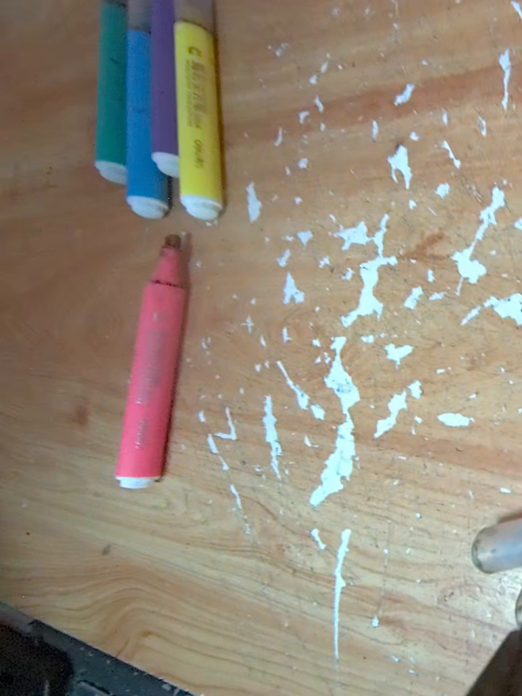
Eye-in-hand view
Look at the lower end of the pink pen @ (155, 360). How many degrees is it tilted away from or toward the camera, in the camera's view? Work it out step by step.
Ends: lower (137, 488); upper (173, 234)
Axis, upper to lower (right, down, forward): (-0.13, 0.99, -0.04)
Result: 0 degrees

